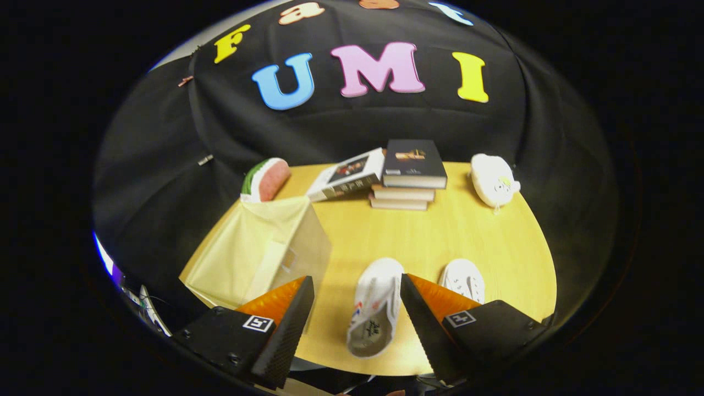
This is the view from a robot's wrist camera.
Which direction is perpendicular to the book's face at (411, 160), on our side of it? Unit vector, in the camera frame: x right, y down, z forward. [-0.17, -0.77, -0.62]
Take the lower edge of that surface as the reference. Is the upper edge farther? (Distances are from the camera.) yes
